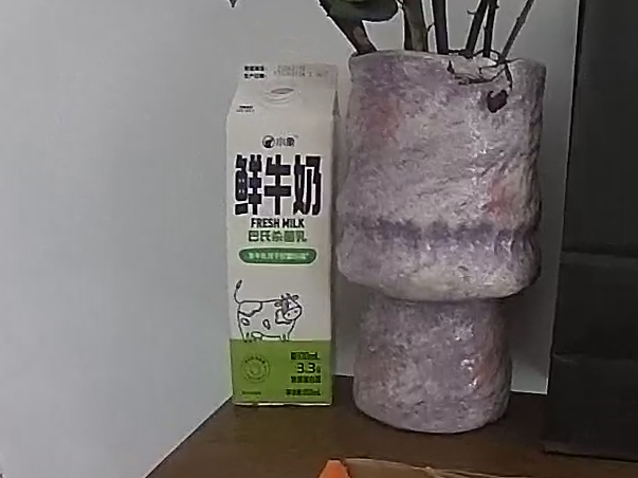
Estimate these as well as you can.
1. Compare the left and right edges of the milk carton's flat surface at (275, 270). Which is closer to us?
Right.
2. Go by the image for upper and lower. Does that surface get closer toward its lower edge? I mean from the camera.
Nope.
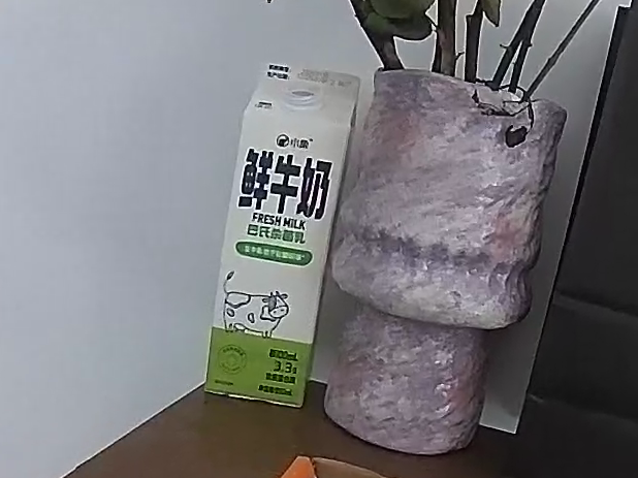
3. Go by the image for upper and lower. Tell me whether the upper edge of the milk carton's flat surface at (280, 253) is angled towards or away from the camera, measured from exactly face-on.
Towards.
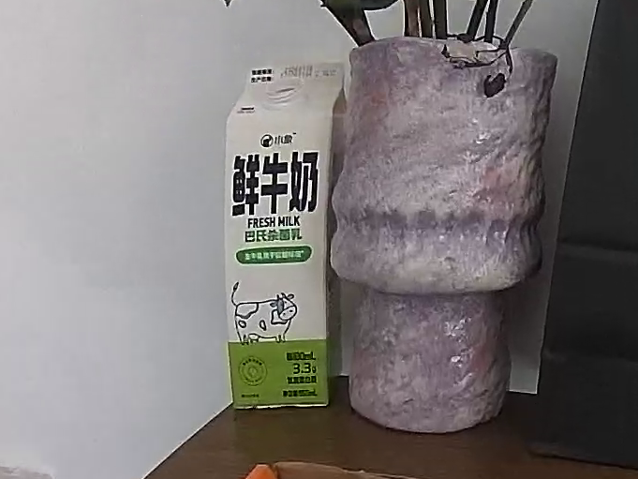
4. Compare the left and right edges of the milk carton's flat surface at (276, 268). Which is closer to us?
Right.
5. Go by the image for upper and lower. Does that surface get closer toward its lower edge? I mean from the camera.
Nope.
